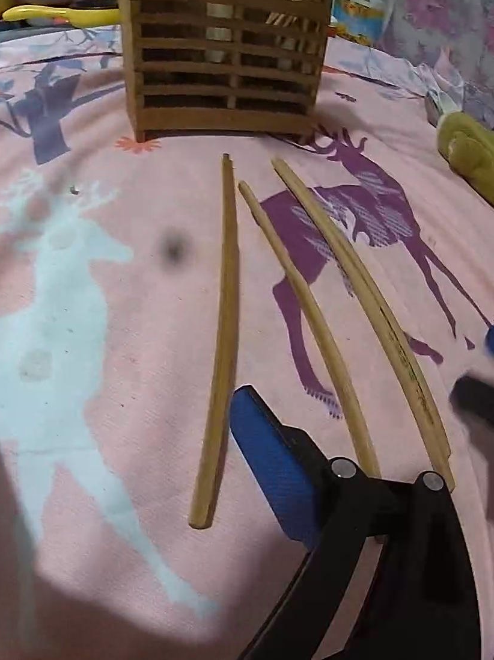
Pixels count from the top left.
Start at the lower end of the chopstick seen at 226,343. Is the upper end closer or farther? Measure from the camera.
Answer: farther
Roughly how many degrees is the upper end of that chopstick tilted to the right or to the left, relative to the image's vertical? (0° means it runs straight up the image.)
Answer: to the right by 5°
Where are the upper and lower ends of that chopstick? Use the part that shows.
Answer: 228,154 and 197,529
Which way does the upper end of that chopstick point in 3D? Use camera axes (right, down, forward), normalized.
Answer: [0.02, -0.84, 0.54]
